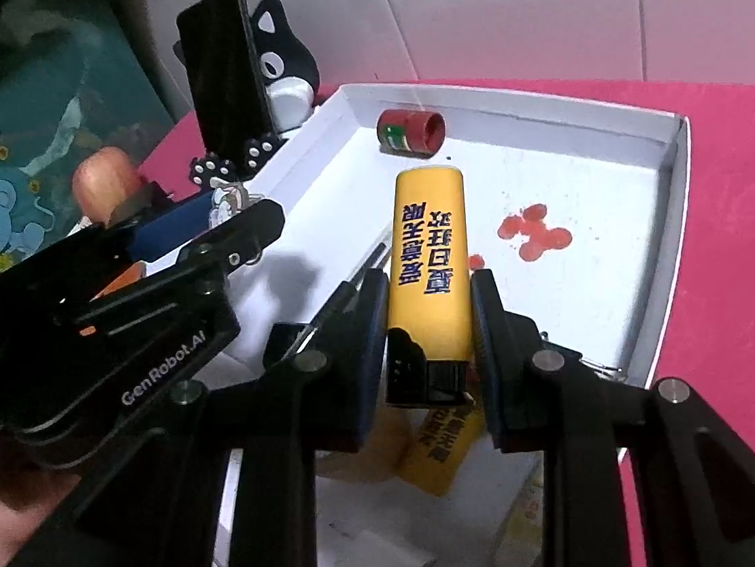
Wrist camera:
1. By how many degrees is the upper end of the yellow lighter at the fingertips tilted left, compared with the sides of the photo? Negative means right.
0
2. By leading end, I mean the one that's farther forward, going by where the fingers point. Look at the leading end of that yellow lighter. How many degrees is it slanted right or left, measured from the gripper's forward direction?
right by 1°
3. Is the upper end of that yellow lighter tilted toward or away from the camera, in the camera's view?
away
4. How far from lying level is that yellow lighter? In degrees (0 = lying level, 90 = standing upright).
3°
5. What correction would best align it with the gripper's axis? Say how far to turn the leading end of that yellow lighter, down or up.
turn it down by 33°
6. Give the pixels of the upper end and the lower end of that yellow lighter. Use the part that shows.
(431, 166) and (429, 407)
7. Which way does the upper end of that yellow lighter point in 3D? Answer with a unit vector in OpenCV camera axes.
[0.08, -0.89, 0.45]
